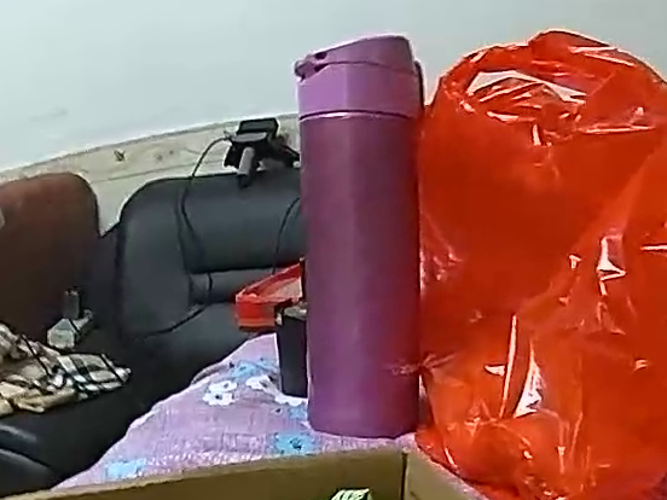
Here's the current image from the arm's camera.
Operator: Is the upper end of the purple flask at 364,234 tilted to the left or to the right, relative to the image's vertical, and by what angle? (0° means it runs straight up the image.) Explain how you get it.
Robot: Ends: upper 358,35; lower 363,436
Result: 1 degree left
